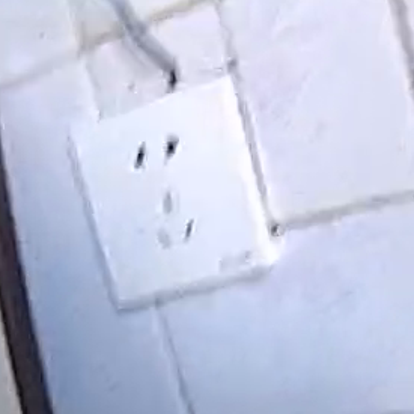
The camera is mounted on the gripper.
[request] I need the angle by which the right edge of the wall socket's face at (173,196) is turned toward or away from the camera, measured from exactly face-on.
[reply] toward by 36°
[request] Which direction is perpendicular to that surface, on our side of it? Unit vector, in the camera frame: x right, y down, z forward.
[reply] (-0.57, 0.15, -0.81)
